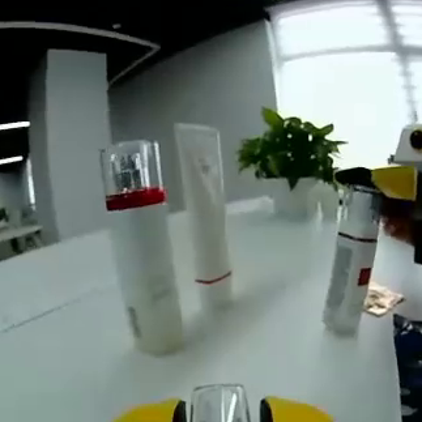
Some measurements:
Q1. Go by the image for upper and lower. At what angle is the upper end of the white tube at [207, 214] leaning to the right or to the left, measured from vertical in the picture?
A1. Left by 7 degrees

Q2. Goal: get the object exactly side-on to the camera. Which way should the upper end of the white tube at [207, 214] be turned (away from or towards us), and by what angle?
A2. Turn it away from us by 5 degrees

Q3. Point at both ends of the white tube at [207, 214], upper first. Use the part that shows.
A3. [195, 120] and [219, 308]

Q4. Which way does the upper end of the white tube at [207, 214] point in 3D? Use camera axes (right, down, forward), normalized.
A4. (-0.12, -0.99, -0.07)

